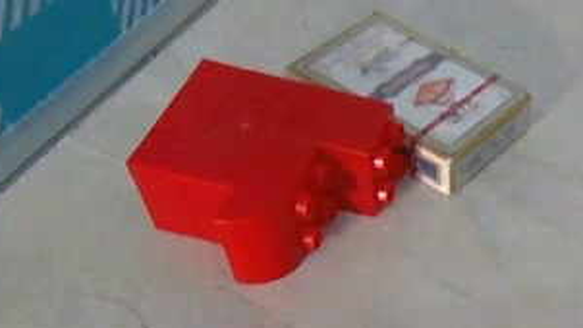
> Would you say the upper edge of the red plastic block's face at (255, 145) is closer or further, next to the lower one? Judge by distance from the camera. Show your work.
Normal (right, down, forward): x=-0.12, y=-0.74, z=-0.66
Result: further
